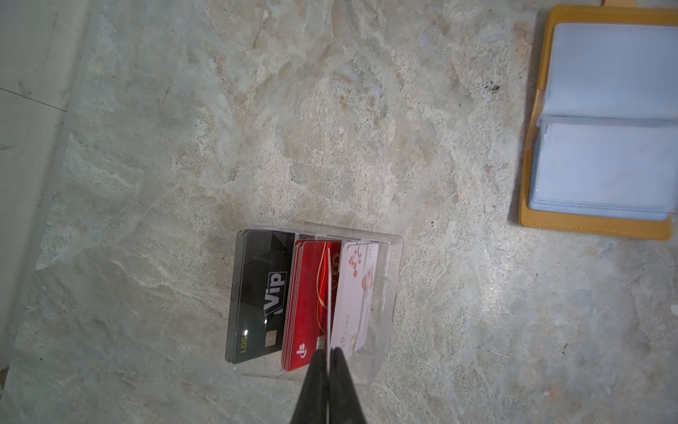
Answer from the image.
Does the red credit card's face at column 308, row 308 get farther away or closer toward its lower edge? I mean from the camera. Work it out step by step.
Normal (right, down, forward): (0.68, 0.09, -0.72)
Result: farther away

